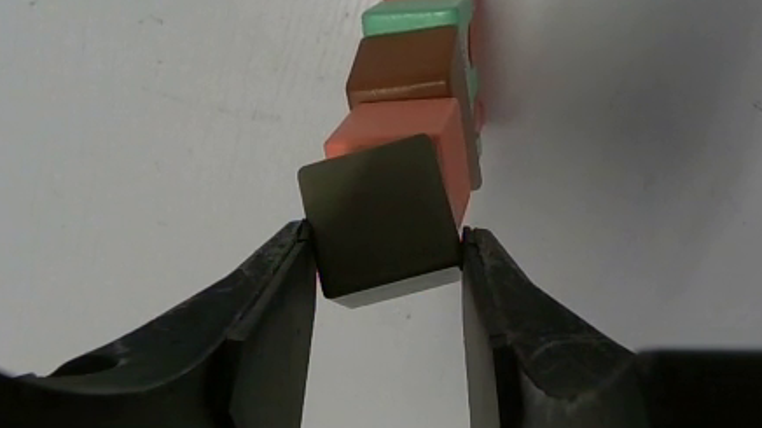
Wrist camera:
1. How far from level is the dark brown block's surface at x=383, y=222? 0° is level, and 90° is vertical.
29 deg
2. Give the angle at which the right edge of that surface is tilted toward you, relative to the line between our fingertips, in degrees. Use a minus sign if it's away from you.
2
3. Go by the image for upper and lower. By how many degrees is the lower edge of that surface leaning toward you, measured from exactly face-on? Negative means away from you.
1
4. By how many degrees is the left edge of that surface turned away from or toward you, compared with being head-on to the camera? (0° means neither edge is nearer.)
away from me by 5 deg
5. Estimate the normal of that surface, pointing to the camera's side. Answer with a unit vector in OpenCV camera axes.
[-0.10, -0.02, -0.99]
